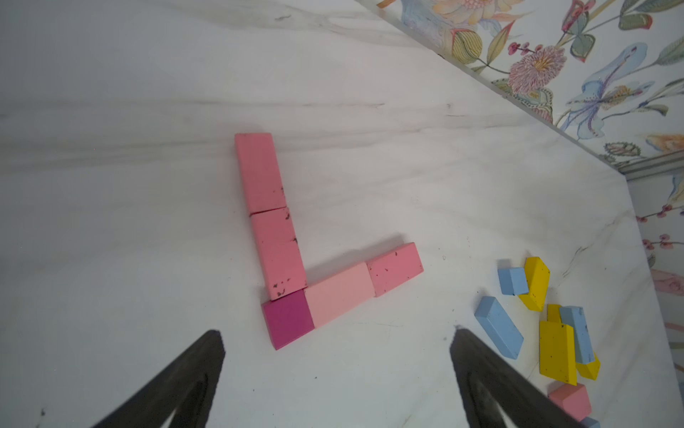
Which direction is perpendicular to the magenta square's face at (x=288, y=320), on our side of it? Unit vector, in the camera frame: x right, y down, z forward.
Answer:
[0.46, -0.21, -0.86]
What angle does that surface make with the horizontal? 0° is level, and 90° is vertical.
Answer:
2 deg
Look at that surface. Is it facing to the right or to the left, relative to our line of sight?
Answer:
right
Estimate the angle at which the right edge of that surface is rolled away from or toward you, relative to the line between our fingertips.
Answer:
27 deg away
